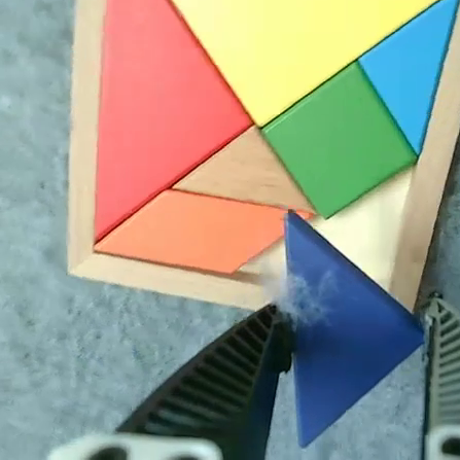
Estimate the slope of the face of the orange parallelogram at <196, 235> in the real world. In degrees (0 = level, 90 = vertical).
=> 2°
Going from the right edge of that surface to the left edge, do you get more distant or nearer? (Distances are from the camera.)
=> more distant
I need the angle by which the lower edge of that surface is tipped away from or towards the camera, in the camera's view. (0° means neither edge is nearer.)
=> 25° away
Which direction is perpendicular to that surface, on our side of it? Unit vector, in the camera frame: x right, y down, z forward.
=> x=-0.30, y=0.39, z=-0.87
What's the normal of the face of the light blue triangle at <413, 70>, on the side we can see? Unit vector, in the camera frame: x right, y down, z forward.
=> x=-0.27, y=0.36, z=-0.90
